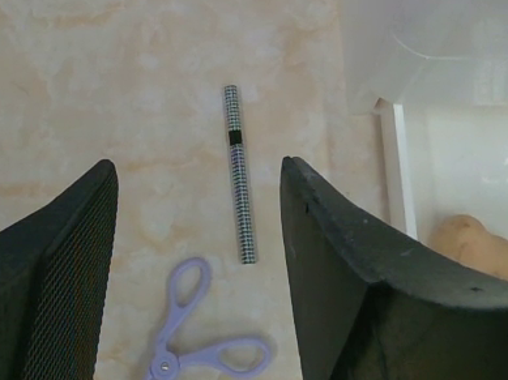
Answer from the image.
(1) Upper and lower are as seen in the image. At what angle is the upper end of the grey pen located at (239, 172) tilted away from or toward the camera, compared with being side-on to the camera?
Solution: Away by 10 deg.
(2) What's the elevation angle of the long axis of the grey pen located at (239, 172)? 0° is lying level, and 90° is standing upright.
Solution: 1 deg.
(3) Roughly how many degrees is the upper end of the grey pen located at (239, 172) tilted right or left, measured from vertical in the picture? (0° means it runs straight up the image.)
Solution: Left by 6 deg.
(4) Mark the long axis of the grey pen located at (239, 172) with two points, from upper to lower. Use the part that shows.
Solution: (230, 85) and (248, 263)
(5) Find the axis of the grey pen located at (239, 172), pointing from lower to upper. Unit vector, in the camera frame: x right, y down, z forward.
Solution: [-0.10, -0.98, 0.14]
